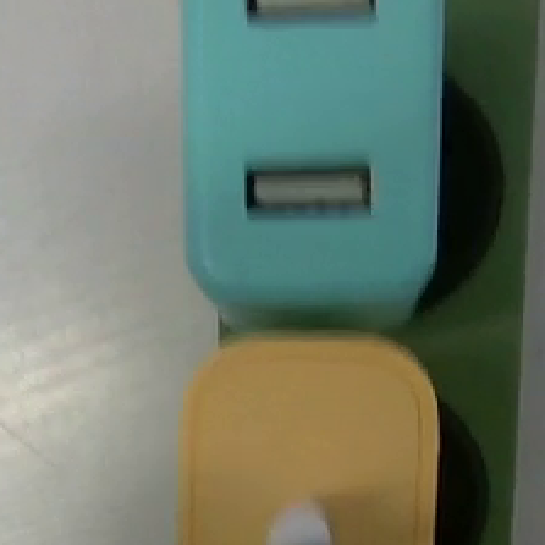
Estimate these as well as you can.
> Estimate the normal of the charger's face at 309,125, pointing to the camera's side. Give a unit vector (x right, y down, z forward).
[-0.05, -0.05, -1.00]
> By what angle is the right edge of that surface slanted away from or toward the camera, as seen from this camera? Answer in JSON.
{"direction": "toward", "degrees": 1}
